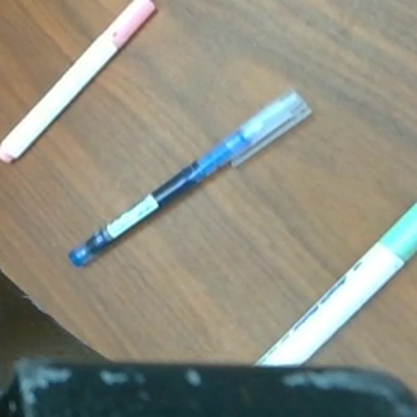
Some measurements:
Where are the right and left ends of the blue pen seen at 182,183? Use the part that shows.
303,100 and 71,260
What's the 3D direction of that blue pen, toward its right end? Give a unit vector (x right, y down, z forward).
[0.81, -0.57, -0.15]
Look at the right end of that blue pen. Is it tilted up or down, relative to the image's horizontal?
up
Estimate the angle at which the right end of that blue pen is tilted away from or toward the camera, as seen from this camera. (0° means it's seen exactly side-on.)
toward the camera by 9 degrees
